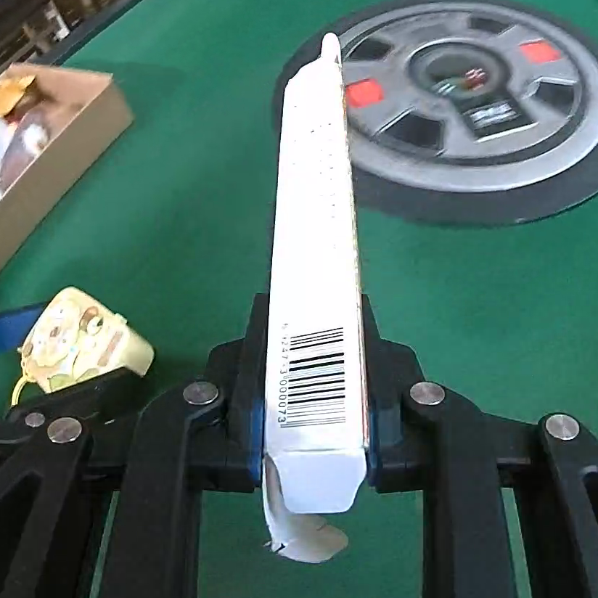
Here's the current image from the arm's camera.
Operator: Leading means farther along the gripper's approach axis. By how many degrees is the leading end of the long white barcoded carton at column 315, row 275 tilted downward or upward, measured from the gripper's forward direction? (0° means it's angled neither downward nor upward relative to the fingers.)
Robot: 34 degrees upward
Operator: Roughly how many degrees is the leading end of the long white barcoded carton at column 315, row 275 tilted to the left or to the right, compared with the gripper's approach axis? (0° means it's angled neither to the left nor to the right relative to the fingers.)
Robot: 1 degree to the right
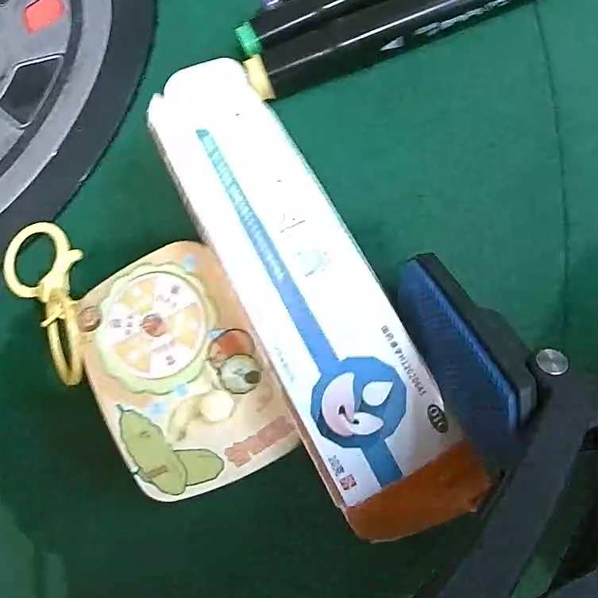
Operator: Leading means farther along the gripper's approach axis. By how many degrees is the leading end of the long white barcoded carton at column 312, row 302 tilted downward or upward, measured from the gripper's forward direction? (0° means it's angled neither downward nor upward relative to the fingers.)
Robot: 33 degrees upward
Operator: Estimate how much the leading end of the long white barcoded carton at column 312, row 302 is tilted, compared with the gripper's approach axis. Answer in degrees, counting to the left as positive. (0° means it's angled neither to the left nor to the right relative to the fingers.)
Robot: 24
